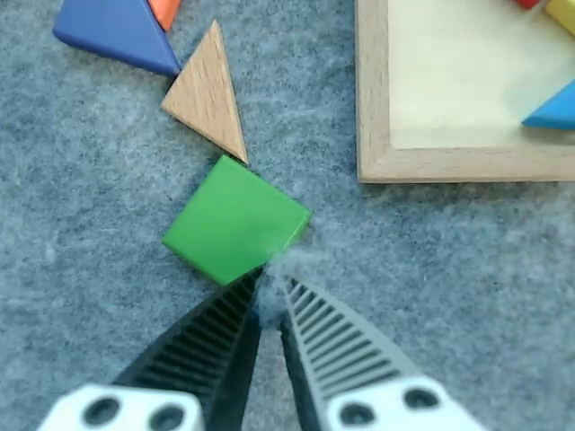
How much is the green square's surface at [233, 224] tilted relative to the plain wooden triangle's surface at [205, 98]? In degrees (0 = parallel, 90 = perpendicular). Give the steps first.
Normal (right, down, forward): (-0.06, -0.10, -0.99)
Other normal: (-0.05, -0.06, -1.00)
Result: 3 degrees
